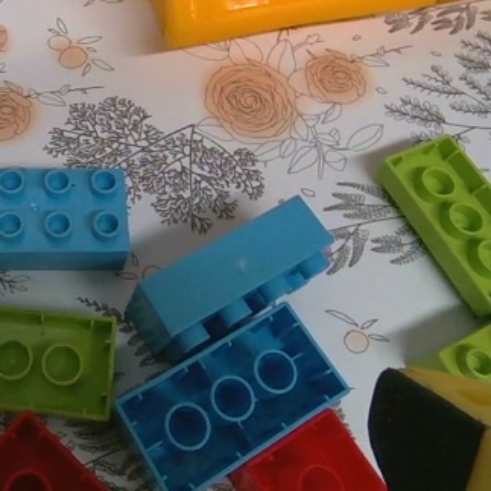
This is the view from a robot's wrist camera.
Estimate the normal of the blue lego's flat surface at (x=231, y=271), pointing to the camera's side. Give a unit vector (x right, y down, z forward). [0.30, -0.37, -0.88]
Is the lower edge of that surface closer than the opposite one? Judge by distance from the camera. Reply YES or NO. YES
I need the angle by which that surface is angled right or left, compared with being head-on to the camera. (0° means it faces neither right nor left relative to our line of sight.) 17 deg right
